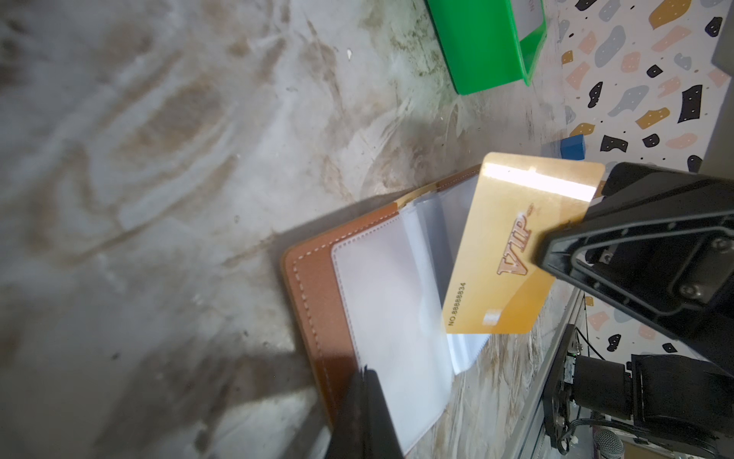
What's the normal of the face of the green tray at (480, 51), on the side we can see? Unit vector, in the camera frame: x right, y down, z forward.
[-0.60, 0.71, -0.36]
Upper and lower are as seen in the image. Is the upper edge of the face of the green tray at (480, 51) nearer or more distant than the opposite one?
Nearer
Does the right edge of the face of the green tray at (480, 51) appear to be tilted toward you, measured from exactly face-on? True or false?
True
